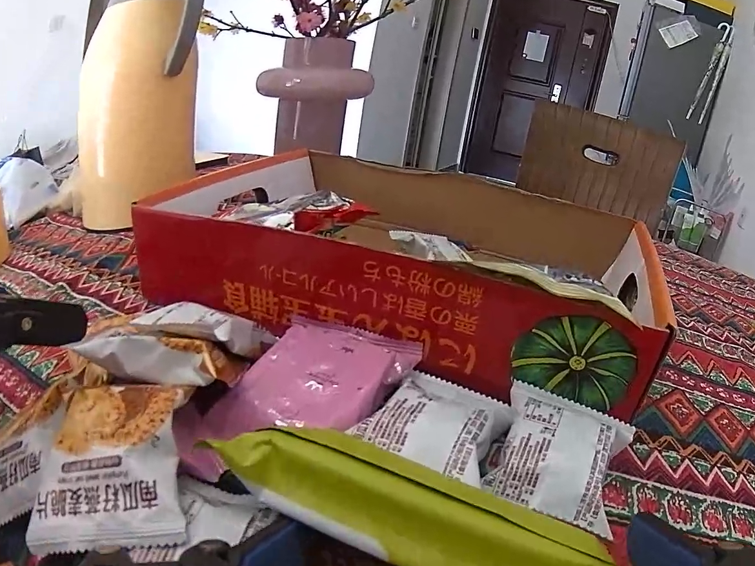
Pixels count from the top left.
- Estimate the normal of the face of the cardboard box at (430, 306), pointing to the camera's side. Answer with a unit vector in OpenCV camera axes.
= [-0.41, 0.38, -0.82]
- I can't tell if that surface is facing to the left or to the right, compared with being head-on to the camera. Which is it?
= To the left.
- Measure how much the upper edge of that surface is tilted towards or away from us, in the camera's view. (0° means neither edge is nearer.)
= Towards us by 27 degrees.
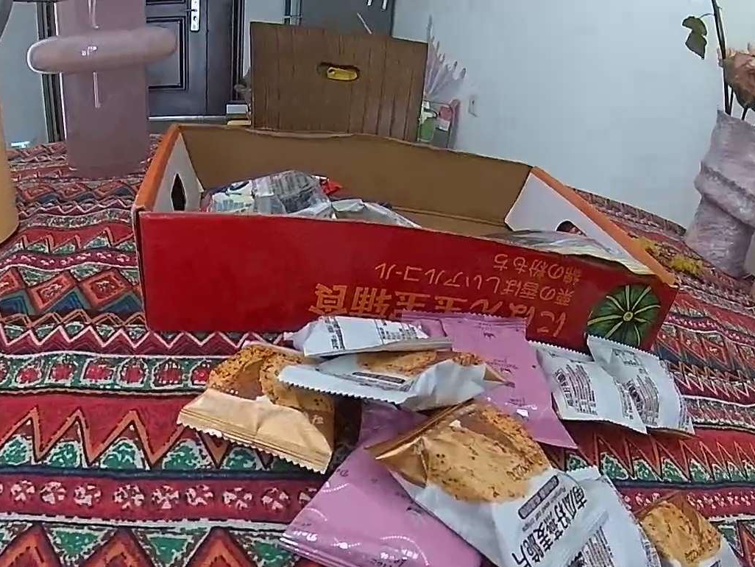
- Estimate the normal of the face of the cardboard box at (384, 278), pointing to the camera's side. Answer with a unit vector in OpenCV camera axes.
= [0.20, 0.50, -0.84]
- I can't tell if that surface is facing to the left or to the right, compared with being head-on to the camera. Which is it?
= To the right.
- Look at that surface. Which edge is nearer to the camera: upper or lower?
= The upper edge.
